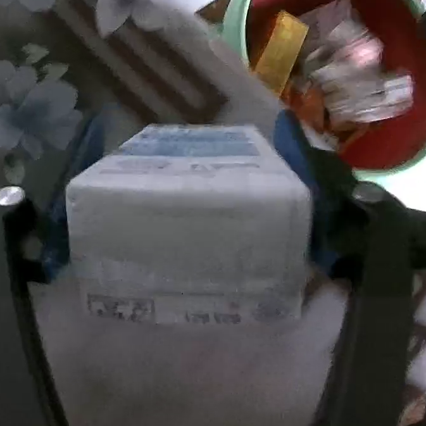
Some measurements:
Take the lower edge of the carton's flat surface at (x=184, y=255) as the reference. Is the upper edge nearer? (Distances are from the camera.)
yes

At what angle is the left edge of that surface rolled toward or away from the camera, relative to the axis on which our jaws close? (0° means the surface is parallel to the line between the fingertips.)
2° away from the camera

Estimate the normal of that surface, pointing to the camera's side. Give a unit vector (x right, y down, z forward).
(0.03, 0.39, -0.92)

